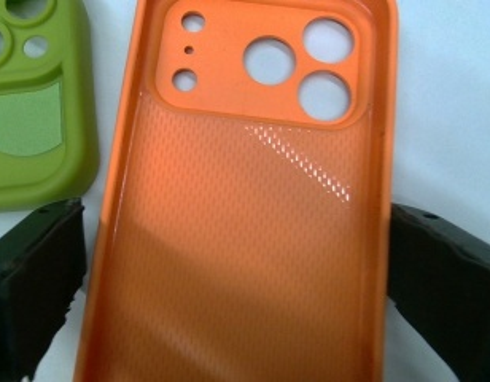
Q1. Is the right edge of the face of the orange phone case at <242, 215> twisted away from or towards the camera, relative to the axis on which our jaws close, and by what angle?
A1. Towards the camera by 2°.

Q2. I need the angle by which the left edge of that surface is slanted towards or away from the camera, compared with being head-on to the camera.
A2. Towards the camera by 6°.

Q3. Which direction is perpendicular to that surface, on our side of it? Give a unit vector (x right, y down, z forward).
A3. (0.11, -0.16, -0.98)

